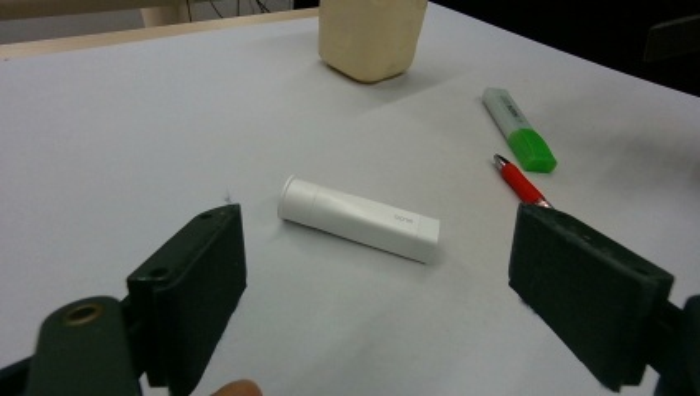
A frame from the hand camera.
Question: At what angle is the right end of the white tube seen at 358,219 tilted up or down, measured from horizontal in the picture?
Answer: 17 deg down.

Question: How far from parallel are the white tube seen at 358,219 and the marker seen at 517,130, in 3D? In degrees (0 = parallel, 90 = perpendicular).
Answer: 73 deg.

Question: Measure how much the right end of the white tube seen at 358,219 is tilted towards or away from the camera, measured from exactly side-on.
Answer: 3 deg towards.

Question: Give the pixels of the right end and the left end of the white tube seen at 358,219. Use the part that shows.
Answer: 436,244 and 281,195

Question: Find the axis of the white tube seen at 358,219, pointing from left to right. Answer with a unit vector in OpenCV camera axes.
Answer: x=0.95, y=0.29, z=-0.08

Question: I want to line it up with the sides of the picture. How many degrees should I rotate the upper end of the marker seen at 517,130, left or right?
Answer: Turn it 34 deg right.

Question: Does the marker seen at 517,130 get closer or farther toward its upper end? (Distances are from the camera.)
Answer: Farther.

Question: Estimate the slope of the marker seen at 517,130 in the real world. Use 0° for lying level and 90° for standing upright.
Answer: 1 deg.

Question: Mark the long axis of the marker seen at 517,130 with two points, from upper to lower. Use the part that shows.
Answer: 488,87 and 546,173

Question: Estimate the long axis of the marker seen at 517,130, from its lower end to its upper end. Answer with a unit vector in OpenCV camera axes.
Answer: x=-0.04, y=-0.69, z=0.72

